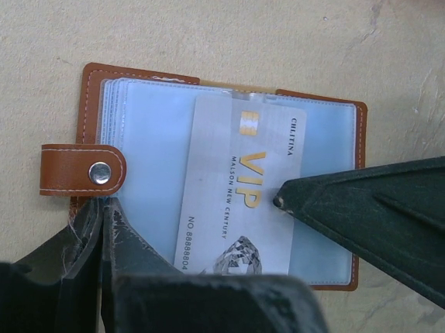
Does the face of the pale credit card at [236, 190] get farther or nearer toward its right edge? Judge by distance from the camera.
Farther.
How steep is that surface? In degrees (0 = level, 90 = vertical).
2°.
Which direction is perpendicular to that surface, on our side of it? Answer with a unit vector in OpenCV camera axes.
x=0.46, y=0.02, z=-0.89
